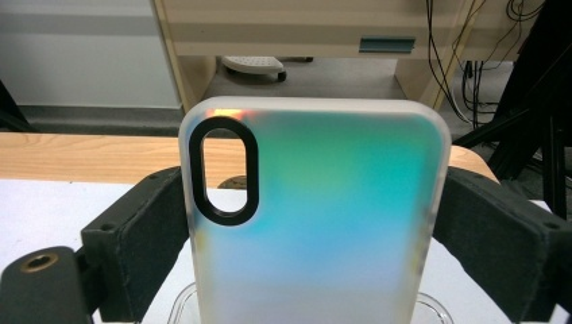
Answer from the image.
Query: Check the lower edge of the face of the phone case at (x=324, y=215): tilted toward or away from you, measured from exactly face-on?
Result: Away from me
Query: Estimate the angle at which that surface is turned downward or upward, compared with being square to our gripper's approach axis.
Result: Downward by 6 deg
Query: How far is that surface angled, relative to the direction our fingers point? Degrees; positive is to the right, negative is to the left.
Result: -3
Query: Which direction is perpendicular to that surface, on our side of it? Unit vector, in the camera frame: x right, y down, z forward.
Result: (-0.04, 0.41, -0.91)
